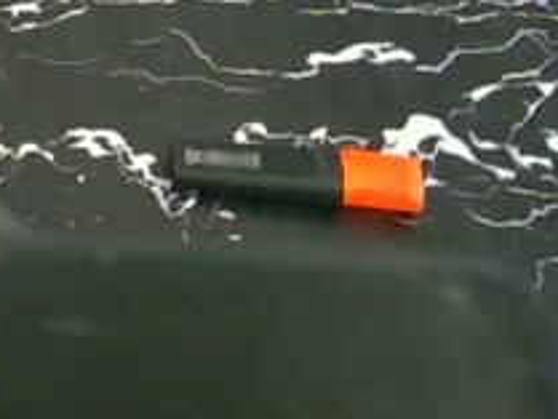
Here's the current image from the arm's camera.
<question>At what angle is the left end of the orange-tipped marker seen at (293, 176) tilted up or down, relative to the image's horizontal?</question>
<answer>up by 5 degrees</answer>
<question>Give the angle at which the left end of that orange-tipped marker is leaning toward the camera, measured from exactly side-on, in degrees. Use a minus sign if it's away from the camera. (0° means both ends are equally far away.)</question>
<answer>4</answer>
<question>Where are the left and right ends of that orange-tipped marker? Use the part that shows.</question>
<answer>(171, 165) and (423, 188)</answer>
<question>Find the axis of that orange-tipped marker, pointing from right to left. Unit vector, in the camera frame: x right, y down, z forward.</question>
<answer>(-1.00, -0.07, -0.05)</answer>
